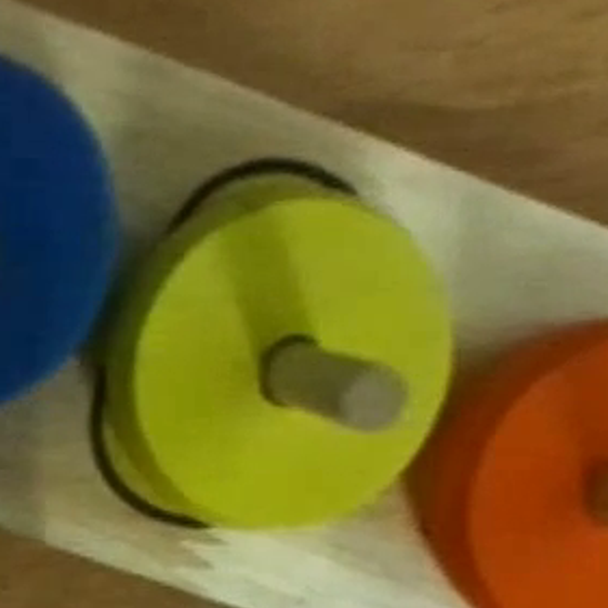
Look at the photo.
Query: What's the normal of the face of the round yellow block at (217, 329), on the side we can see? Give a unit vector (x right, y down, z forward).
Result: (0.38, 0.05, -0.92)
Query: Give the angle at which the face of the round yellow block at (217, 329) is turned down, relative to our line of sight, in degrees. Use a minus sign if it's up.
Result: 4
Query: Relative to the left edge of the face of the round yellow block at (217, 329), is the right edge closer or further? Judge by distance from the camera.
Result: further
